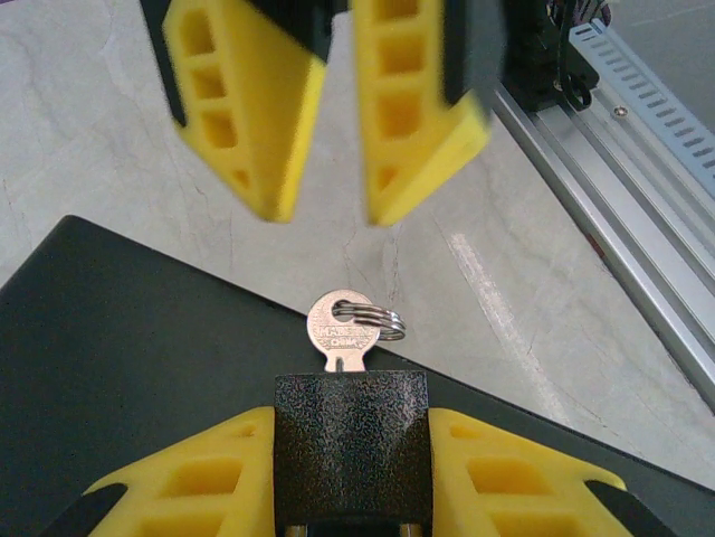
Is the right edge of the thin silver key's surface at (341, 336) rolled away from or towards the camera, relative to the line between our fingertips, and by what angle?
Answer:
Away by 4°
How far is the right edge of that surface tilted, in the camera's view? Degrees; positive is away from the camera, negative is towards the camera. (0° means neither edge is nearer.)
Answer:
3
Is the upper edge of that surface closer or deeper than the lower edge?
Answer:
Deeper
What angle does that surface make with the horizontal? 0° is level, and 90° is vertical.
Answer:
7°
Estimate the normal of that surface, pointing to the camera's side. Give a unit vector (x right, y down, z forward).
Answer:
[0.08, -0.46, -0.88]
